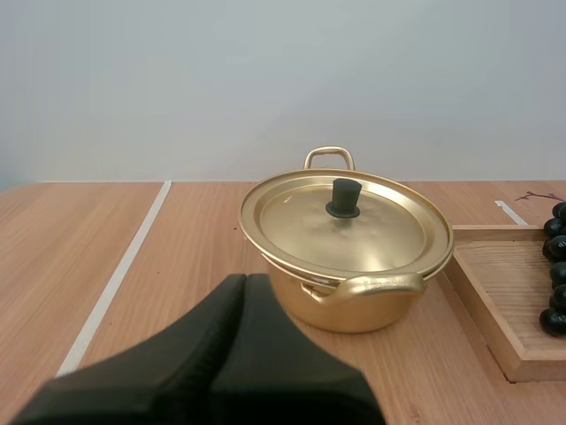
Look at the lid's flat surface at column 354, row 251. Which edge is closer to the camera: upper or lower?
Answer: Lower.
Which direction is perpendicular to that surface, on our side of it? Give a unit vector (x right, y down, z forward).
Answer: [0.00, -0.83, -0.56]
